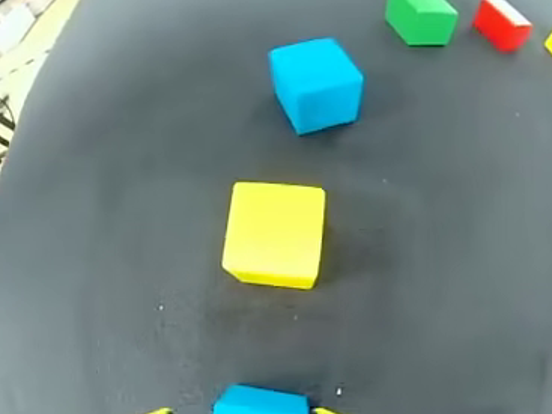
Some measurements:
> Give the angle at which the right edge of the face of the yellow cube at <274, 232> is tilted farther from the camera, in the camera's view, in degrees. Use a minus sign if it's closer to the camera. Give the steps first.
Normal (right, down, forward): x=-0.07, y=-0.34, z=-0.94
Result: -4
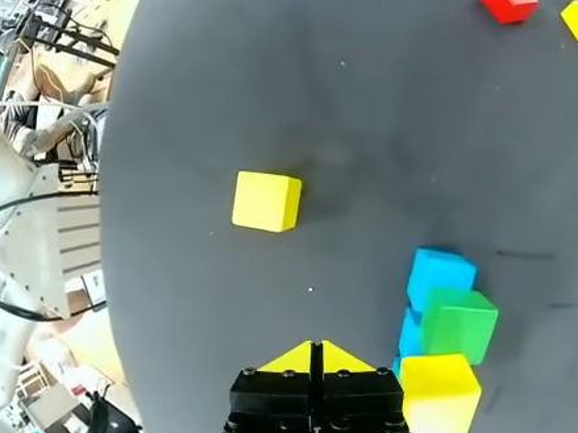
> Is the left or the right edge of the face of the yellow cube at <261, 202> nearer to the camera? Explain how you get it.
Normal (right, down, forward): x=-0.27, y=0.07, z=-0.96
Result: the right edge
